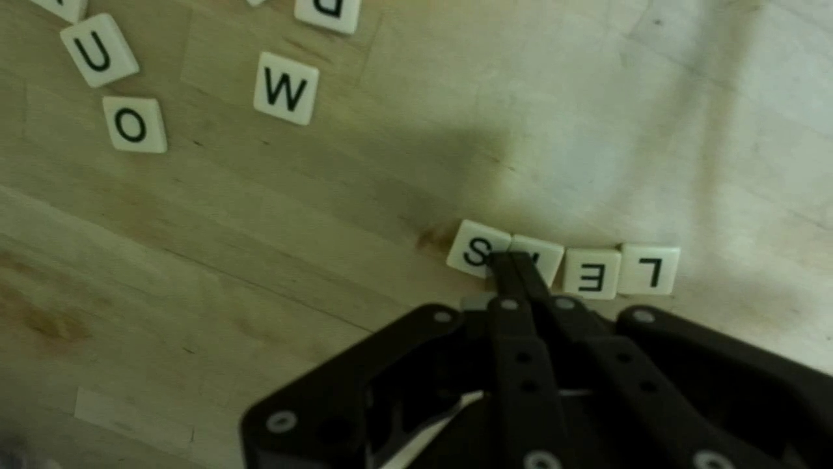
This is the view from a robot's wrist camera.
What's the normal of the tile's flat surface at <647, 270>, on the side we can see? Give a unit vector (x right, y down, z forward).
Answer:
(-0.08, 0.41, -0.91)
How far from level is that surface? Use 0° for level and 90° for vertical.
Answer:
3°
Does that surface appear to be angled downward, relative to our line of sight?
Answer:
Yes
